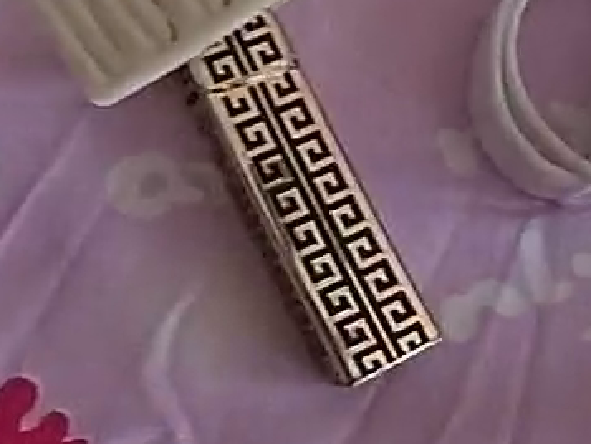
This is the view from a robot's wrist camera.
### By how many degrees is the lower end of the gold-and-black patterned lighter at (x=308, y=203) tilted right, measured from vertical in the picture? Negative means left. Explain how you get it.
Ends: lower (x=395, y=370); upper (x=224, y=30)
Result: 27

